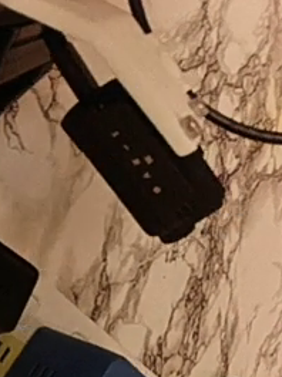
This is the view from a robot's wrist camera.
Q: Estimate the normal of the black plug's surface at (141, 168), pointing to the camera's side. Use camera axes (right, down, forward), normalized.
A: [-0.19, 0.40, -0.90]
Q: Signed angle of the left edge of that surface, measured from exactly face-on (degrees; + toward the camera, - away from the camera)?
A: -11
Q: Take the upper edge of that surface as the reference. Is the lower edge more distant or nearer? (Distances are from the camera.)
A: more distant
